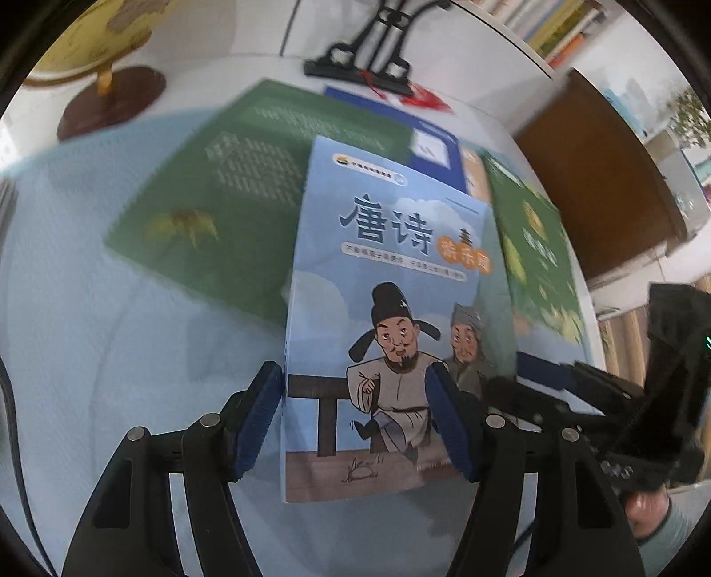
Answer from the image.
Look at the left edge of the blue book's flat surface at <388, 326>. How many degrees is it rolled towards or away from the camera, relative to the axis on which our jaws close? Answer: 19 deg towards the camera
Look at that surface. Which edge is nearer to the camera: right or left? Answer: the left edge
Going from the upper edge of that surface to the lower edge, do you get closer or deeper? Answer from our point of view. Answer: closer
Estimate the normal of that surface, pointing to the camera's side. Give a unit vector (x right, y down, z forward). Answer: x=0.35, y=-0.31, z=-0.88
